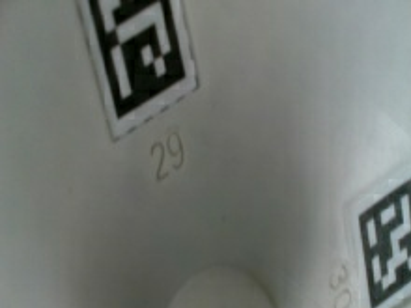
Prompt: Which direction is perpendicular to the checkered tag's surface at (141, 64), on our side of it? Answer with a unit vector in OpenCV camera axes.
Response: x=0.14, y=0.08, z=-0.99

